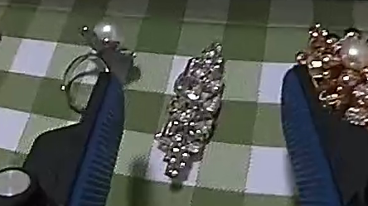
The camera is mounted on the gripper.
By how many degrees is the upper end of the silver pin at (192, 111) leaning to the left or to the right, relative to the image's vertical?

18 degrees right

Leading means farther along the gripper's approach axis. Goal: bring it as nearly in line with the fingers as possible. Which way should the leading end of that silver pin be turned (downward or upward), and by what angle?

turn it 40 degrees down

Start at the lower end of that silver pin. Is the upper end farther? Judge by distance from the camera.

yes

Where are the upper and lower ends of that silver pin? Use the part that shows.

(215, 42) and (170, 179)

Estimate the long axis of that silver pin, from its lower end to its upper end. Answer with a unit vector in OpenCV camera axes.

(0.30, -0.90, 0.31)

